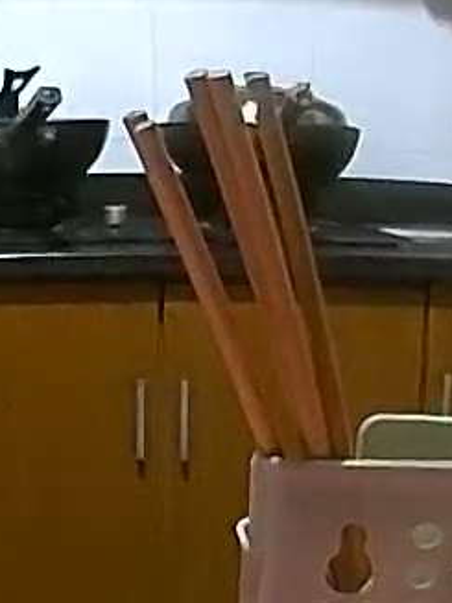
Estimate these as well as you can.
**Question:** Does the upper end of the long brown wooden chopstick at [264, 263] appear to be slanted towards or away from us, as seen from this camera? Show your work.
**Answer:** Ends: upper [205, 70]; lower [315, 459]
Axis, lower to upper (right, down, forward): (-0.25, -0.85, -0.46)
Result: Towards us.

